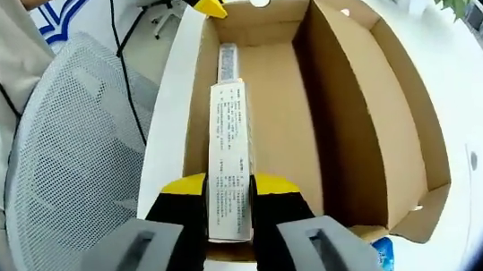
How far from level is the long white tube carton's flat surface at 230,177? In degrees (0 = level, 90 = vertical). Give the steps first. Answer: Normal (right, down, forward): [-0.14, -0.32, -0.94]
Up: [-0.13, -0.36, -0.93]
Result: 2 deg
